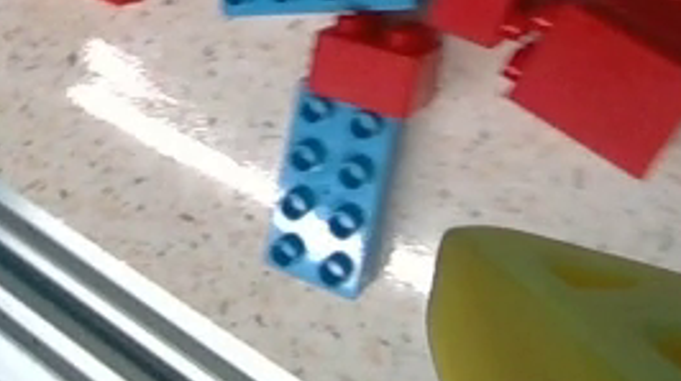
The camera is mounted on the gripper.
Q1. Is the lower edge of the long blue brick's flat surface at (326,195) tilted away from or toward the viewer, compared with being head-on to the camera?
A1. away

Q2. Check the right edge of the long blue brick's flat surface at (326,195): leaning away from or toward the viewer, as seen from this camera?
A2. toward

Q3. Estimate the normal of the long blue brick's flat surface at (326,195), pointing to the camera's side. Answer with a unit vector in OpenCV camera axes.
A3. [-0.29, 0.30, -0.91]

